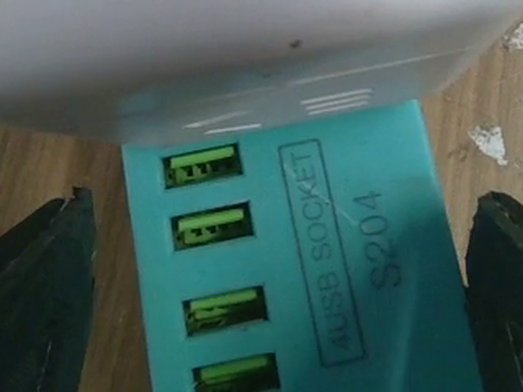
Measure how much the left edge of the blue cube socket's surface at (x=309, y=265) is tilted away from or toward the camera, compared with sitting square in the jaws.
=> 3 degrees away.
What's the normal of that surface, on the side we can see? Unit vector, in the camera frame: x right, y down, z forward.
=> [-0.09, 0.04, -1.00]
